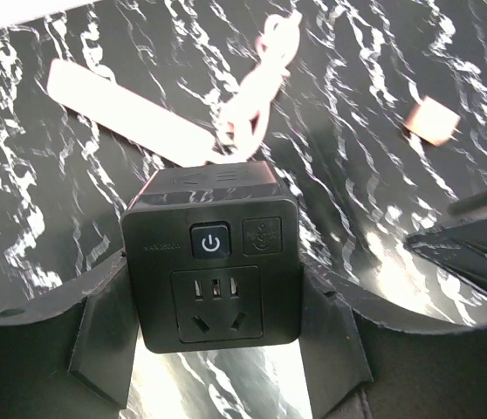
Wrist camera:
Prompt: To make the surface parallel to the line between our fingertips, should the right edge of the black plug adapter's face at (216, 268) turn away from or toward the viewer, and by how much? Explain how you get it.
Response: Normal (right, down, forward): [0.06, 0.28, -0.96]
Line between the fingertips: [1.00, 0.01, 0.06]
Result: 0 degrees.

